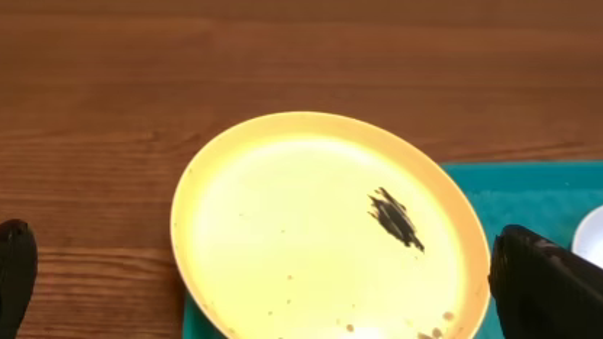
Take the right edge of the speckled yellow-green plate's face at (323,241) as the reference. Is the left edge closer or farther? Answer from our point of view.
Closer
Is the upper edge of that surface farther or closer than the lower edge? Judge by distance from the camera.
Farther
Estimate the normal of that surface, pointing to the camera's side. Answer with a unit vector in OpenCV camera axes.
[0.17, -0.66, -0.73]
